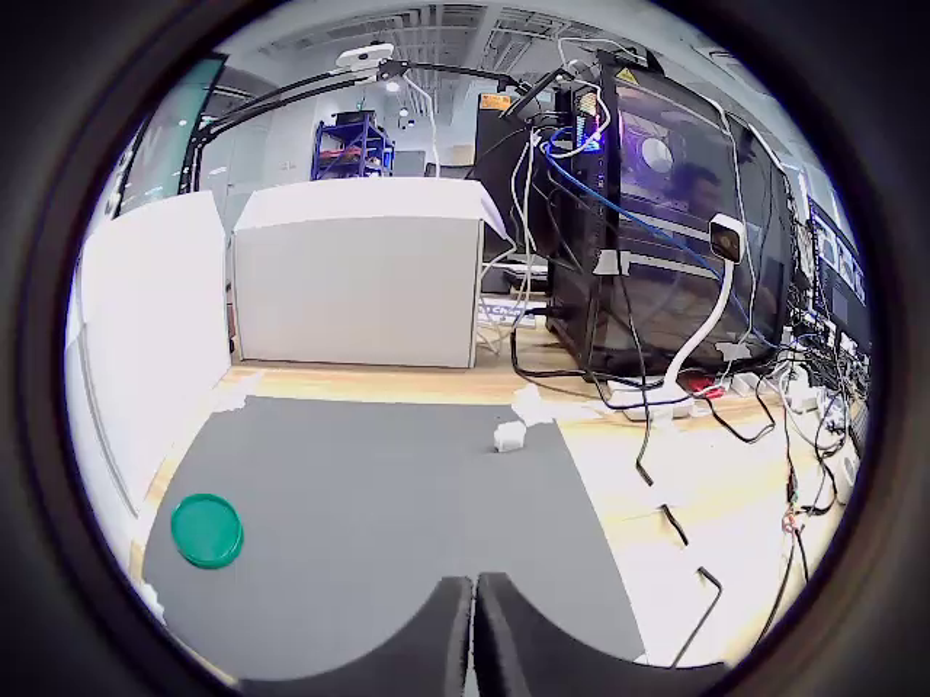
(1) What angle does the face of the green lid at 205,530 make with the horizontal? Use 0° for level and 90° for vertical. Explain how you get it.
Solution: Normal (right, down, forward): x=0.03, y=-0.92, z=-0.38
Up: x=0.05, y=-0.92, z=-0.38
Result: 1 deg
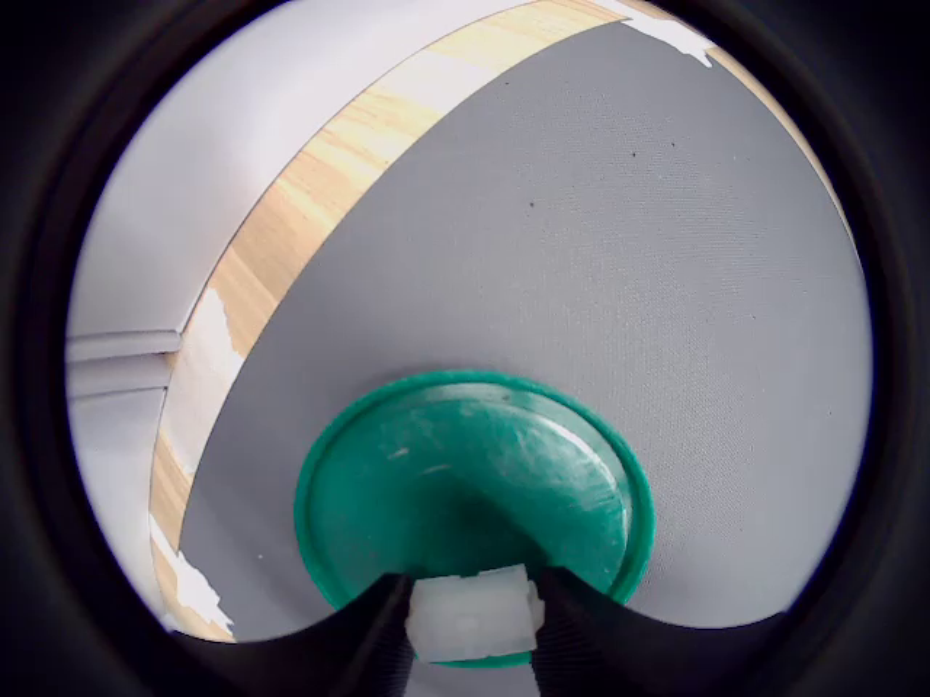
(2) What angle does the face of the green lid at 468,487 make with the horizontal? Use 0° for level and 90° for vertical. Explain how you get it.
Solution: Normal (right, down, forward): x=-0.12, y=-0.02, z=-0.99
Up: x=-0.14, y=-0.04, z=-0.99
Result: 1 deg
